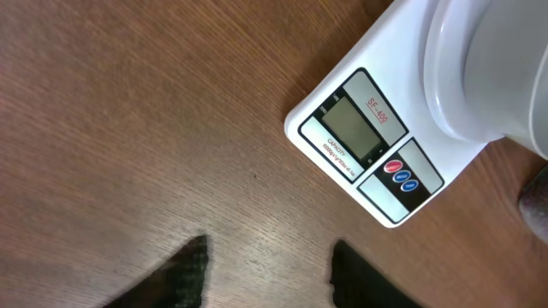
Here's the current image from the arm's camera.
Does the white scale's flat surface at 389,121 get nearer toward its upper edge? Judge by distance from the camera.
yes

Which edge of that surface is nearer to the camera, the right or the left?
left

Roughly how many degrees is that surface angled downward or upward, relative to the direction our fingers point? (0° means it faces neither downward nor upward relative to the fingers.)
1 degree down

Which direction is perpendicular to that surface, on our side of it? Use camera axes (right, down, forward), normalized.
[0.26, 0.45, -0.86]

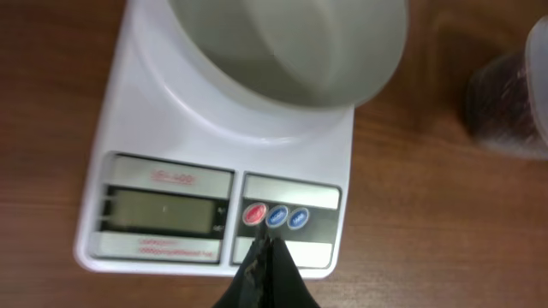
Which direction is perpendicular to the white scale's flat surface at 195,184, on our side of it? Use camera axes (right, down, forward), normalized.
[0.32, -0.02, -0.95]

